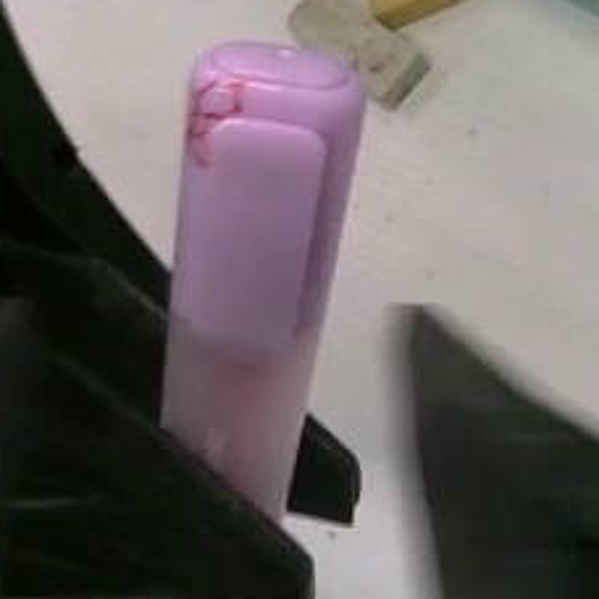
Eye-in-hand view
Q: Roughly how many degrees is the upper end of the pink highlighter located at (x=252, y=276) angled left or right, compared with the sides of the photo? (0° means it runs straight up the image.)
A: 7 degrees right
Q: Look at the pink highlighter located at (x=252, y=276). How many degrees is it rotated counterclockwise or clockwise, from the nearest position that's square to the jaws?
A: 6 degrees clockwise
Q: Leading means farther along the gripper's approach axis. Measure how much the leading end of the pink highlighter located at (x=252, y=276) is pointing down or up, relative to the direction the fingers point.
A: 73 degrees up
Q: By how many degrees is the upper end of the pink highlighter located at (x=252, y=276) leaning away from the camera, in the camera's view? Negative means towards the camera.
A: -40
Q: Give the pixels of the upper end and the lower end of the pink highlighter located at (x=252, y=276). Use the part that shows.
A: (x=281, y=45) and (x=223, y=512)
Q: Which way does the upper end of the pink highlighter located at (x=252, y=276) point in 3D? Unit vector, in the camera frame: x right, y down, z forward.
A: x=0.13, y=-0.77, z=-0.62
